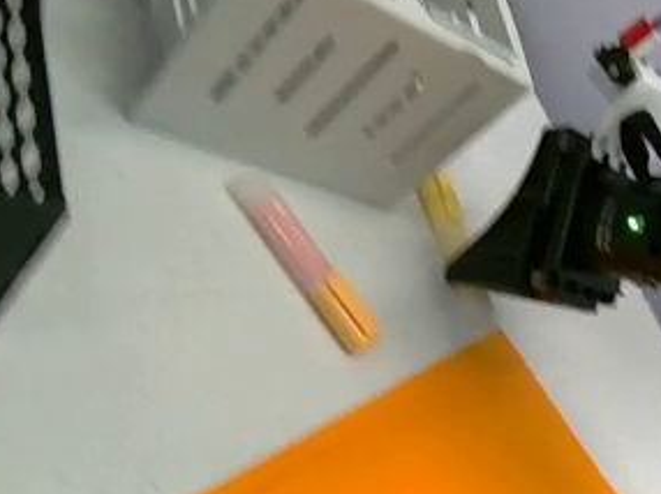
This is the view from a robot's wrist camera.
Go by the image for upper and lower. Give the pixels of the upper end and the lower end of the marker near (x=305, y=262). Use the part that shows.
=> (x=238, y=174) and (x=370, y=347)
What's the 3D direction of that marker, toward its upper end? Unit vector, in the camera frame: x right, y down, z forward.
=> (-0.60, -0.77, 0.21)
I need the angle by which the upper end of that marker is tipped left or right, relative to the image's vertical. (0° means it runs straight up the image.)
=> left by 37 degrees
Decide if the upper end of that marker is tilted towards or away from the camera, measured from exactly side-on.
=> away from the camera
